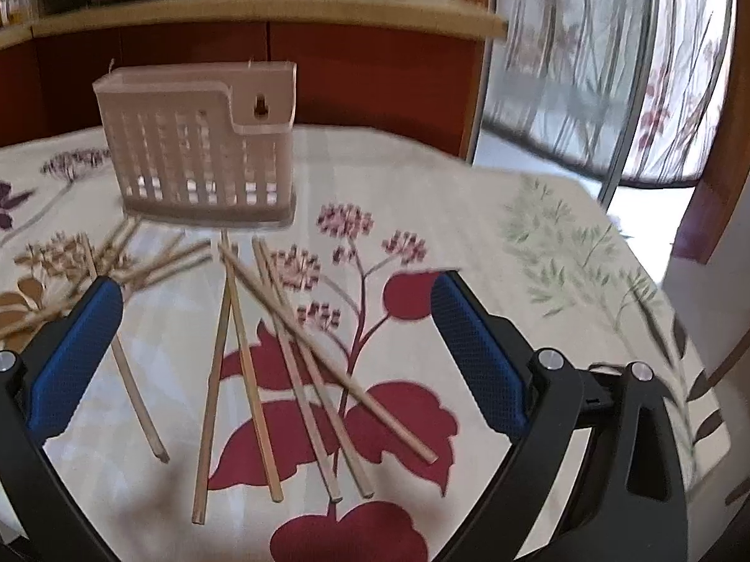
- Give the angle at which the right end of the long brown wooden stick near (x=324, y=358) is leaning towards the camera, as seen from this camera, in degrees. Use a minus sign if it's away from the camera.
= 26
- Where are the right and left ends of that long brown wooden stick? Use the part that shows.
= (x=435, y=461) and (x=219, y=246)
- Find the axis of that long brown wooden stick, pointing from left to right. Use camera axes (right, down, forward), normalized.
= (0.72, 0.56, -0.41)
